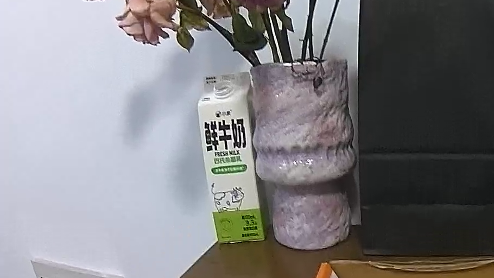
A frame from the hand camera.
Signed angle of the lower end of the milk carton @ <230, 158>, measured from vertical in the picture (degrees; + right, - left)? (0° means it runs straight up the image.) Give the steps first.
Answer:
Ends: lower <244, 242>; upper <221, 74>
Result: 8
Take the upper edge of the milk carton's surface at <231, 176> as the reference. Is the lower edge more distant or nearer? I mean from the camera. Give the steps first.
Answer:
Normal (right, down, forward): [-0.20, 0.16, -0.97]
Result: More distant.
